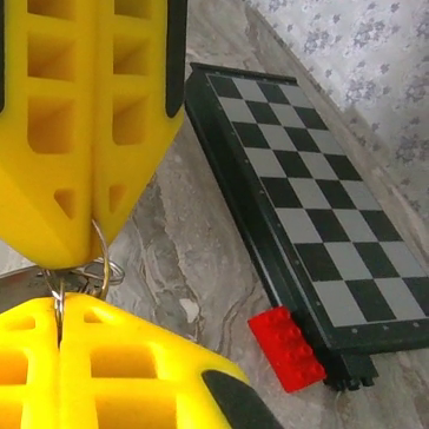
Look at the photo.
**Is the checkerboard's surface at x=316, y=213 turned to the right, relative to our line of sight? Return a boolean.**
true

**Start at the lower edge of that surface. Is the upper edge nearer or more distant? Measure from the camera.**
more distant

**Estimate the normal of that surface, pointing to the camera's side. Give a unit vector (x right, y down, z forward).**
[0.53, -0.51, -0.67]

